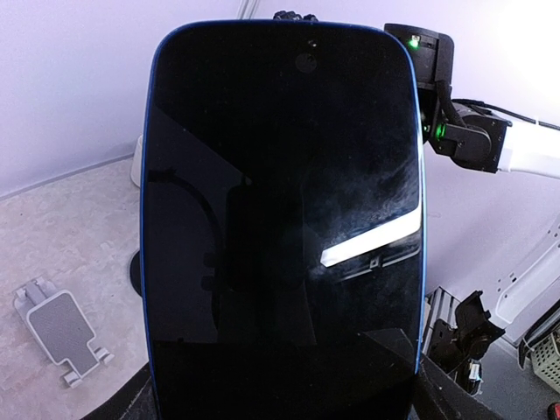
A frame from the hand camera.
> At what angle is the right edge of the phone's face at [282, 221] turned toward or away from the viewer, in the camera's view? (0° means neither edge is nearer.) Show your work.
Normal (right, down, forward): (0.03, -0.02, -1.00)
Result: 2 degrees away from the viewer.
